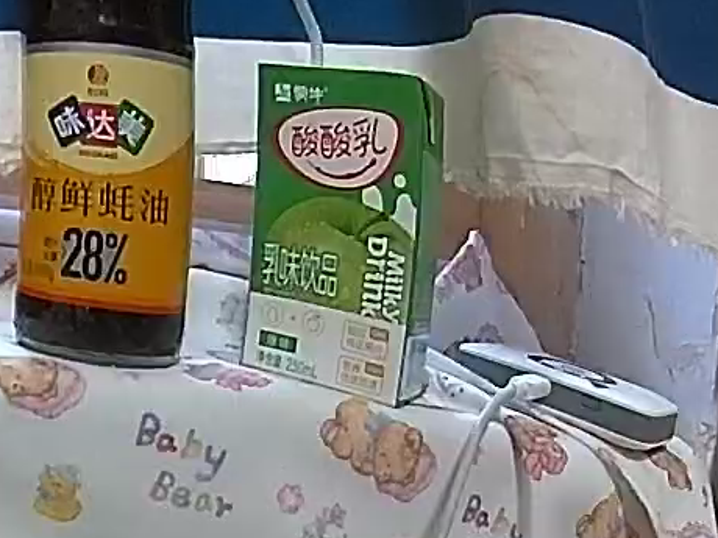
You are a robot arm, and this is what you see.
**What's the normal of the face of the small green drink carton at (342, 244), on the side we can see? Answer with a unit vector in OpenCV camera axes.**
x=-0.29, y=-0.04, z=-0.96

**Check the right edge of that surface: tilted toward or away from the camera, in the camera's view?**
Toward the camera

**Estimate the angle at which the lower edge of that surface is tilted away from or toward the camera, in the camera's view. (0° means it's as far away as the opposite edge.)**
3 degrees toward the camera

